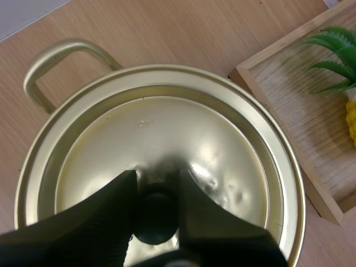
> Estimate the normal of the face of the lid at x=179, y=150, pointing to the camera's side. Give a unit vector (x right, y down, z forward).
[-0.01, -0.06, -1.00]
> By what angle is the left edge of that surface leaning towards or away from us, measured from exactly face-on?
0°
